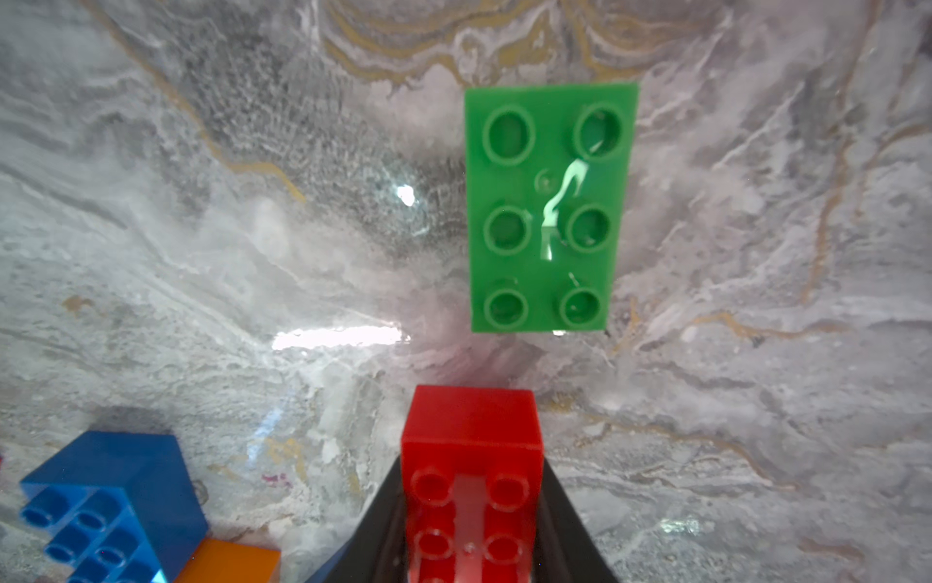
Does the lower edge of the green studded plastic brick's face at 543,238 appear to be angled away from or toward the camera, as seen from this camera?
Away from the camera
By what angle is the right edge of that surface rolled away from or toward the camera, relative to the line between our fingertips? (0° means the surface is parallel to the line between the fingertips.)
Toward the camera by 2 degrees
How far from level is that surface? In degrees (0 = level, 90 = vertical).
3 degrees
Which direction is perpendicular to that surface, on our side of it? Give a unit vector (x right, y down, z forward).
(-0.05, 0.38, -0.93)
